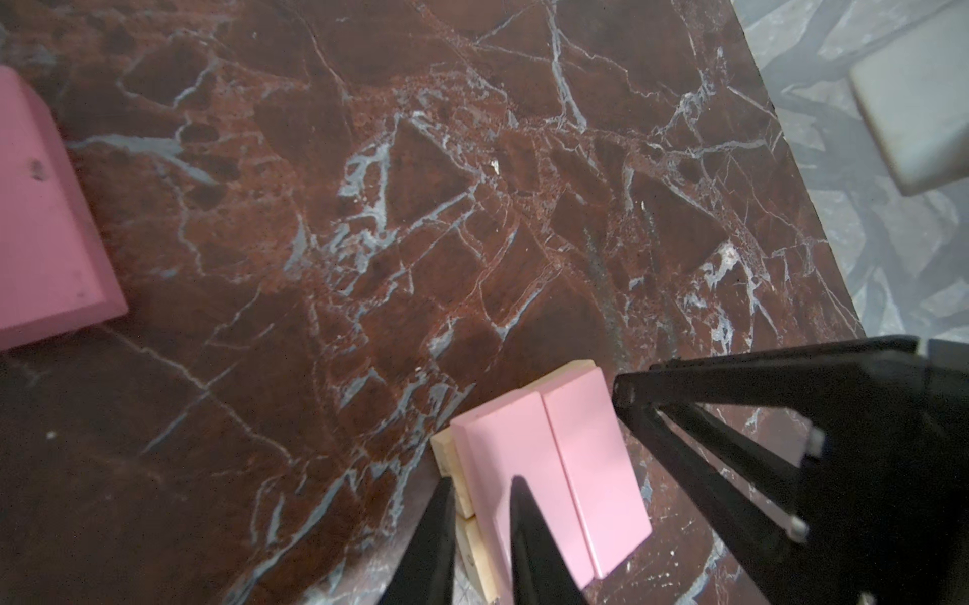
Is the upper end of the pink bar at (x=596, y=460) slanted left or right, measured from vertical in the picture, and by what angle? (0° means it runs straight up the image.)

17 degrees left

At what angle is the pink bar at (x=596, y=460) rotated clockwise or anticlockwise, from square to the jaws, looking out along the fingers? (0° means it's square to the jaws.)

20 degrees anticlockwise

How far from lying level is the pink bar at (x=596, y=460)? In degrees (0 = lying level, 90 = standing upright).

0 degrees

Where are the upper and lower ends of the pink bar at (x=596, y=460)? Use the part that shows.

(x=568, y=371) and (x=631, y=573)

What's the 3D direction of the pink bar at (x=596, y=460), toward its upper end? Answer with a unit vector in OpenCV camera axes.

x=-0.30, y=-0.95, z=0.07

